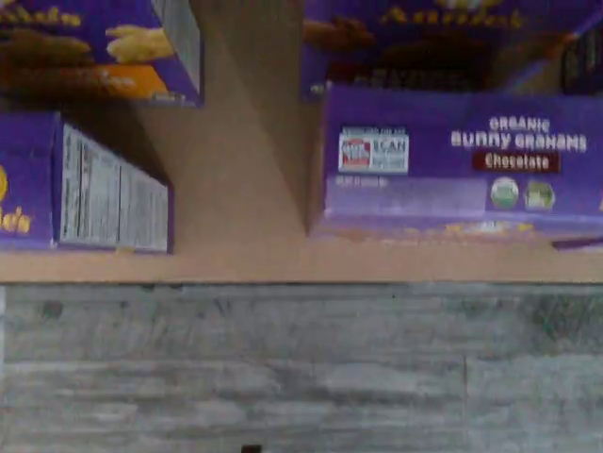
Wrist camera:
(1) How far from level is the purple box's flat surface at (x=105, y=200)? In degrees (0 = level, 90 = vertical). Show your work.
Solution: Normal (right, down, forward): x=1.00, y=0.00, z=0.02
Up: x=0.03, y=-0.08, z=-1.00
Result: 90°
